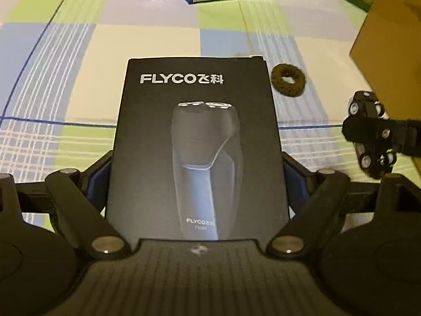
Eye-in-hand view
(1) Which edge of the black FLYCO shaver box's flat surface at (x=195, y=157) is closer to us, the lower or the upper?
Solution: lower
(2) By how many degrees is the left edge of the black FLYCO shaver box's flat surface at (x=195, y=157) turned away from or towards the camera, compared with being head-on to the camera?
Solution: towards by 1 degree
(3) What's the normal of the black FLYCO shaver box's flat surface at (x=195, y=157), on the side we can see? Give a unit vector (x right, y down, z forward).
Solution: (0.05, -0.40, -0.92)
